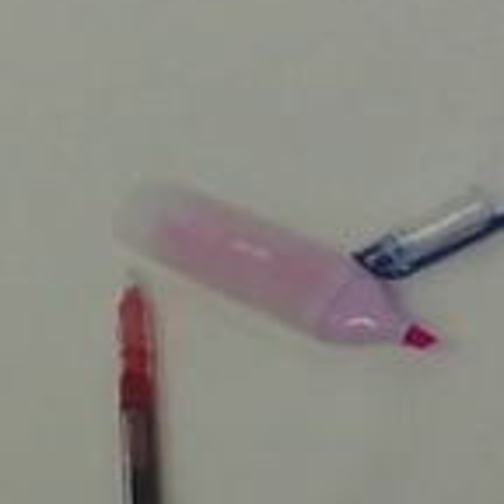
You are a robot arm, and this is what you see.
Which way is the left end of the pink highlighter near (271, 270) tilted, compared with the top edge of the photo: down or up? Up
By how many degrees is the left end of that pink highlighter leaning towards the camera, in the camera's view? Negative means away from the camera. -33
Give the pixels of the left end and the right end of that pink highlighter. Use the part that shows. (124, 202) and (433, 344)
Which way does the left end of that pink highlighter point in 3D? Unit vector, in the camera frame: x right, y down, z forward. [-0.75, -0.38, 0.55]
